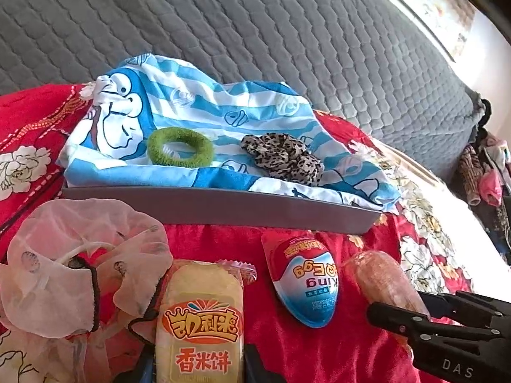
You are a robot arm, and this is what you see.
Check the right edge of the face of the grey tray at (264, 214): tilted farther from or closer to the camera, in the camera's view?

farther

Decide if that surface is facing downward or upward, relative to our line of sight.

down

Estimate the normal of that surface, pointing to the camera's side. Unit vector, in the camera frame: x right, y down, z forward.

[0.27, 0.59, -0.76]

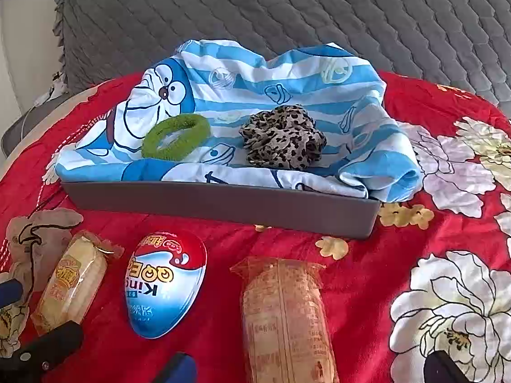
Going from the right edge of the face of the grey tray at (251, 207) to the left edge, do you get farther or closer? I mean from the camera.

farther

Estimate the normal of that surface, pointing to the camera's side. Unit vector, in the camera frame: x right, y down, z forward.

[-0.29, 0.64, -0.71]

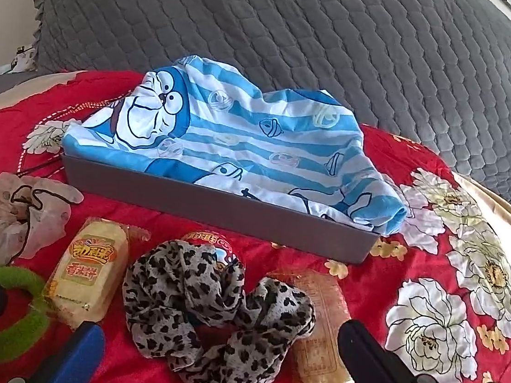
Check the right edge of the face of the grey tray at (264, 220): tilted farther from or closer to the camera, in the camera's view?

closer

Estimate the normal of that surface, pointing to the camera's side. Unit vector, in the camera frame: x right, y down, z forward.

[-0.18, 0.50, -0.84]

